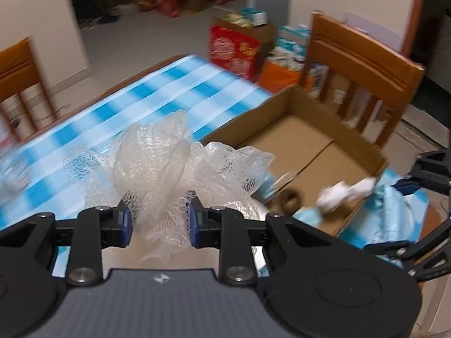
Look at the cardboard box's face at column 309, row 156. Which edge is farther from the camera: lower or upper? upper
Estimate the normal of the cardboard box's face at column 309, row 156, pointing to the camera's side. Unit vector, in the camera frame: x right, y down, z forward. x=0.04, y=-0.59, z=-0.80
